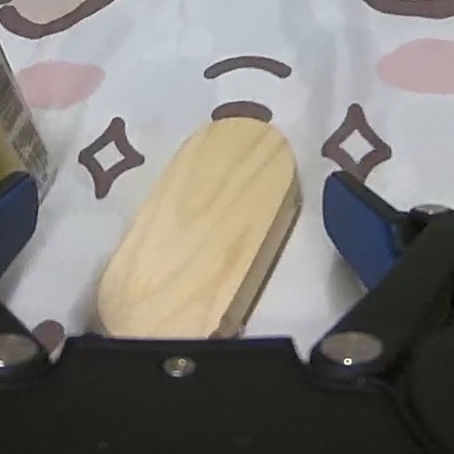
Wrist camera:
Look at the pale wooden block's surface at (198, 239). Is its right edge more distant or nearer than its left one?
nearer
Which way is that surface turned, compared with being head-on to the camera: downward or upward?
upward
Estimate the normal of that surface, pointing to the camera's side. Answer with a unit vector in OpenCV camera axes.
[-0.16, -0.42, -0.89]
